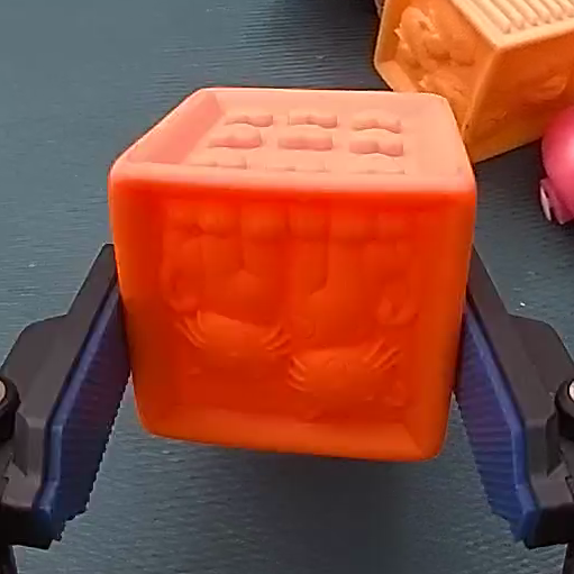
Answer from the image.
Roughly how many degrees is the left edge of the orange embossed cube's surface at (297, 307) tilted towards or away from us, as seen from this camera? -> 7 deg away from us
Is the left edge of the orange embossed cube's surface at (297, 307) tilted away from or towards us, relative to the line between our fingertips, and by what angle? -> 8 deg away from us
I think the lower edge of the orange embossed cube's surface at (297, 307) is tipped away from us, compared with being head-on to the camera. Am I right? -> yes
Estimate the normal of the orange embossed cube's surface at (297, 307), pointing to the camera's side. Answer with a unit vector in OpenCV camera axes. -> [-0.12, 0.46, -0.88]
